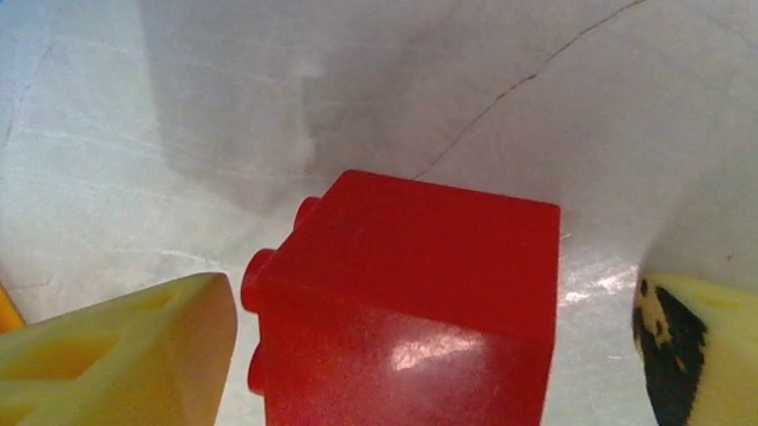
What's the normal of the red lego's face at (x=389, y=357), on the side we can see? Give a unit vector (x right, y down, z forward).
x=-0.29, y=0.48, z=-0.83
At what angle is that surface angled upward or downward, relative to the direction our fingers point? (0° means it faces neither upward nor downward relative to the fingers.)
9° upward
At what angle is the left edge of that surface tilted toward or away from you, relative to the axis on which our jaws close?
12° away from me
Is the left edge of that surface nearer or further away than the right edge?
Further away
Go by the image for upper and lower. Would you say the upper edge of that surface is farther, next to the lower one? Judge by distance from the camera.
No
